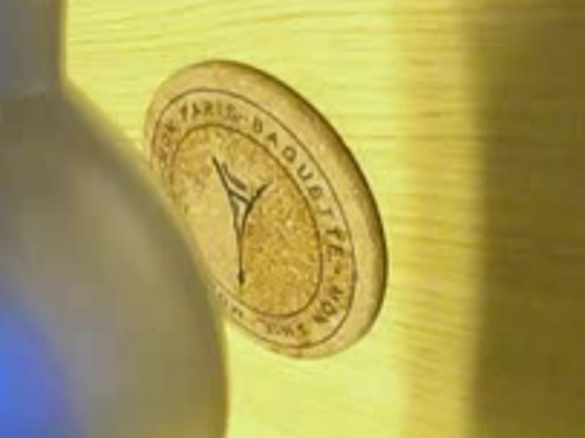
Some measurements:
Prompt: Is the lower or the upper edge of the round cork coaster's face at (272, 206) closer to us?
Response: upper

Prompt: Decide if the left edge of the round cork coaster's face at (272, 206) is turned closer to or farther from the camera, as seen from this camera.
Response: farther

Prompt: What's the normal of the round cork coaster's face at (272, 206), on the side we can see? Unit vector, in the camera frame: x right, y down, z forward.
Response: x=-0.64, y=0.38, z=-0.67

